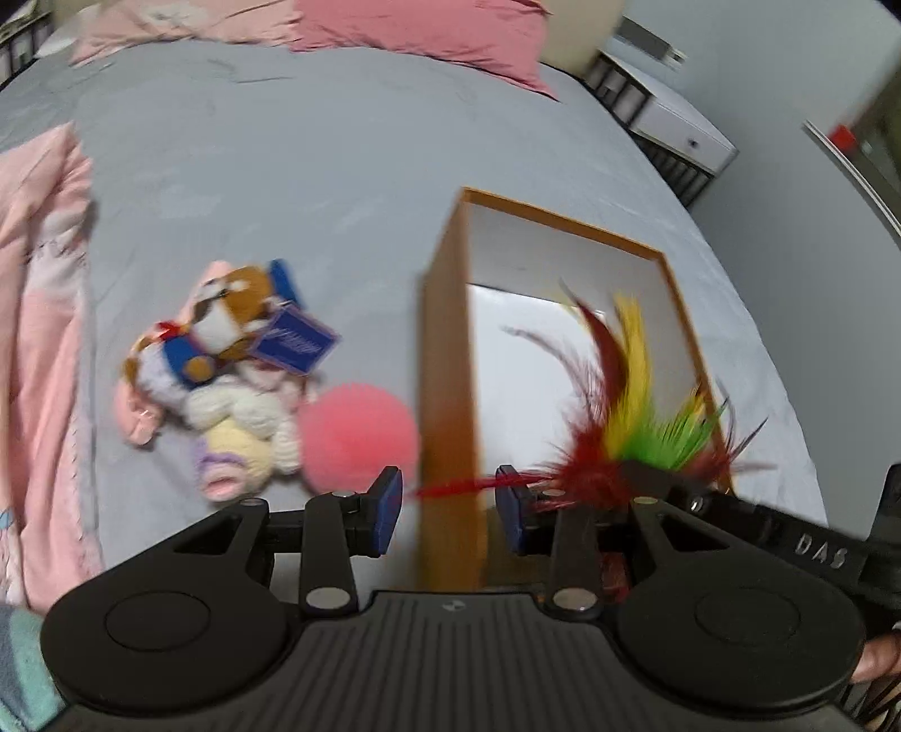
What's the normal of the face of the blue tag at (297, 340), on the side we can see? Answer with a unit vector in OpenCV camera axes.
(0.68, 0.54, -0.50)
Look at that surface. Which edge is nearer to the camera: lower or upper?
upper
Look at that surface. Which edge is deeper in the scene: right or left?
right
